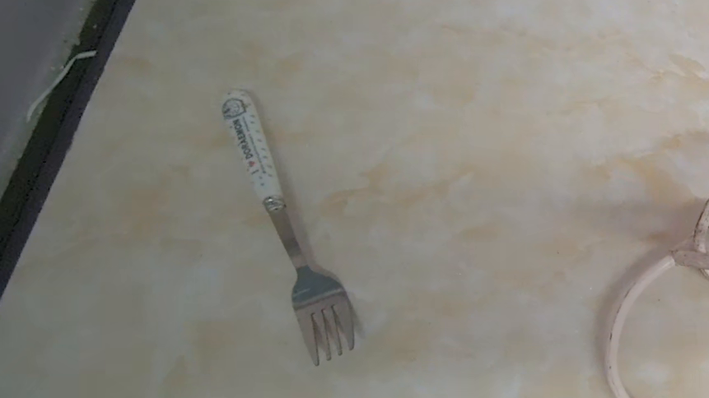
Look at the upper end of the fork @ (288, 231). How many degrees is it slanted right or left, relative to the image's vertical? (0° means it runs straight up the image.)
23° left
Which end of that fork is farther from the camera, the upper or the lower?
upper
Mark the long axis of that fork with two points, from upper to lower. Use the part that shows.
(228, 91) and (342, 356)
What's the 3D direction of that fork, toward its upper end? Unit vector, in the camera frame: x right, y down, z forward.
(-0.29, -0.80, 0.52)
